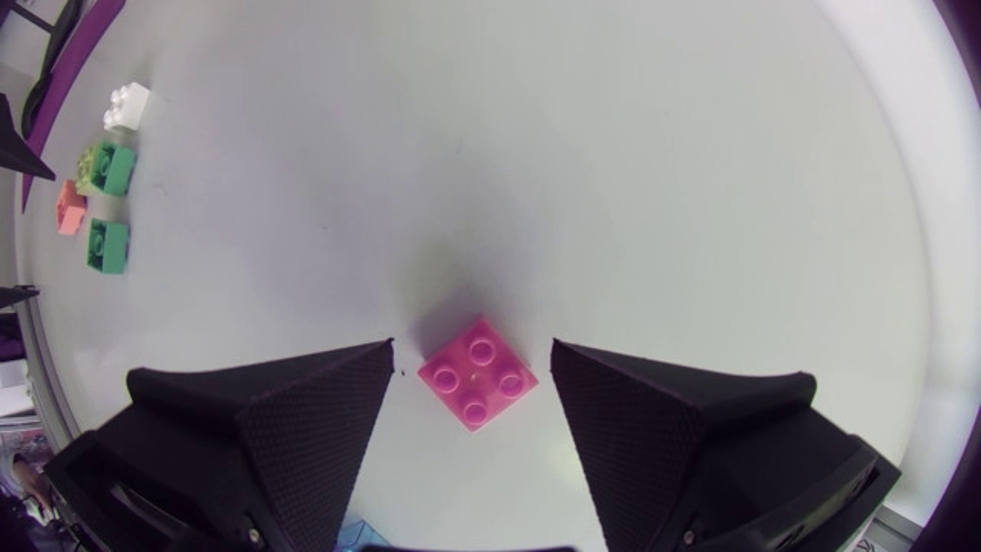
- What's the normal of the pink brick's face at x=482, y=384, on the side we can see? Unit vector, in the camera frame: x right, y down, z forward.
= (0.04, -0.32, -0.95)
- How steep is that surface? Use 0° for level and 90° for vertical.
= 20°
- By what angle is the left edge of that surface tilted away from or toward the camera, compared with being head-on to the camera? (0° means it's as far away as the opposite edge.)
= Toward by 1°
